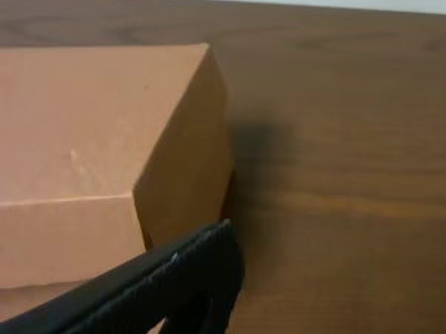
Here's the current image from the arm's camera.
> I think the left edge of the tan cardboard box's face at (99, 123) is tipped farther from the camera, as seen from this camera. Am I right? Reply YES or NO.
YES
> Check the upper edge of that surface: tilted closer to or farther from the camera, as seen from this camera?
farther
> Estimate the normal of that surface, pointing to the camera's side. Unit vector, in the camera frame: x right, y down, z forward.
(-0.16, -0.77, -0.61)
